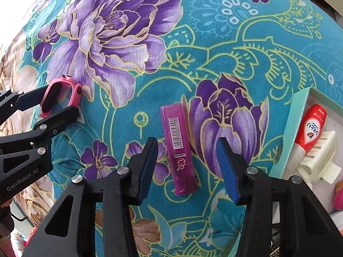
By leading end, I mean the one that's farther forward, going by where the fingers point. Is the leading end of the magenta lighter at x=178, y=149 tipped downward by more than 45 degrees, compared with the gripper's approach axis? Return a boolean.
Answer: False
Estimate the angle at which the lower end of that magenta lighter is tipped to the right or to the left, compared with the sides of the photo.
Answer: To the right by 10 degrees.
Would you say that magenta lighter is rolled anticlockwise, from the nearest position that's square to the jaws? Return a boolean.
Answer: True
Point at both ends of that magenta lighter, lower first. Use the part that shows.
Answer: x=187, y=195 and x=171, y=104
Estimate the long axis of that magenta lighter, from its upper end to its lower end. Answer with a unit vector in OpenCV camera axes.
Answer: [0.16, 0.99, -0.04]
